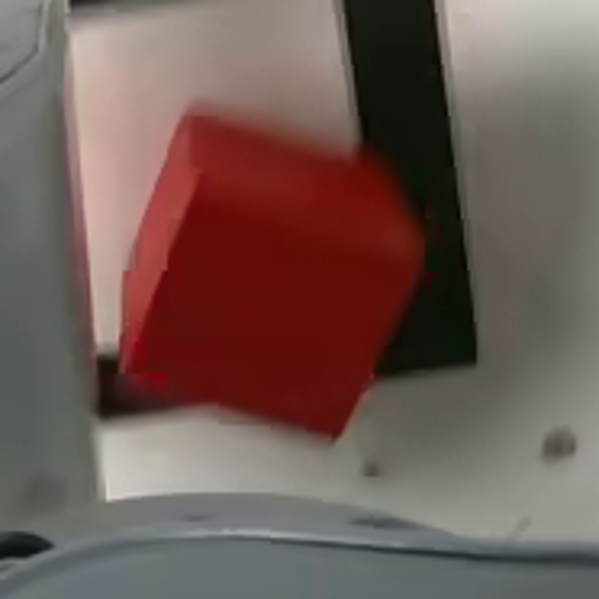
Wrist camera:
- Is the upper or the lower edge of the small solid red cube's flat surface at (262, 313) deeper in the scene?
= lower
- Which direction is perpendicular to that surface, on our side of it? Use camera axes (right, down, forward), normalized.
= x=0.12, y=0.48, z=-0.87
